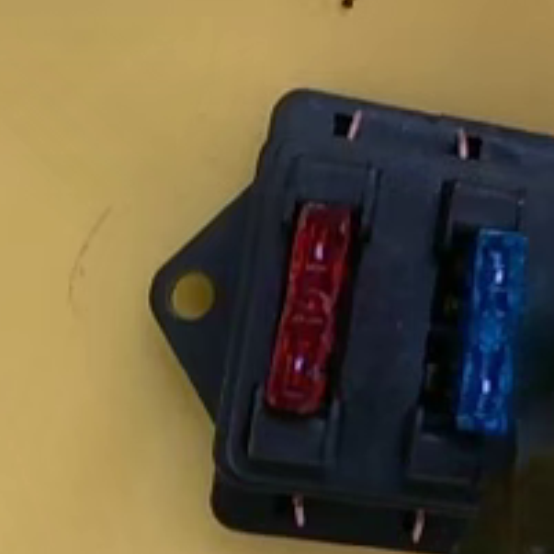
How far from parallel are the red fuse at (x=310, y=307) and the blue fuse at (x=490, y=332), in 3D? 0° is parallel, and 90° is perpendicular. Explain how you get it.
Ends: upper (x=328, y=204); lower (x=292, y=412)
Axis, lower to upper (right, down, forward): [0.17, -0.98, 0.10]
Other ends: upper (x=502, y=231); lower (x=478, y=432)
Other axis, lower to upper: [0.12, -0.99, 0.02]
Result: 6°

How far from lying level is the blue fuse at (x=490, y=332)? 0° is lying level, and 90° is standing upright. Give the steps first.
Ends: upper (x=502, y=231); lower (x=478, y=432)
Axis, lower to upper (right, down, forward): [0.12, -0.99, 0.02]
Up: [-0.03, -0.03, -1.00]
Result: 0°

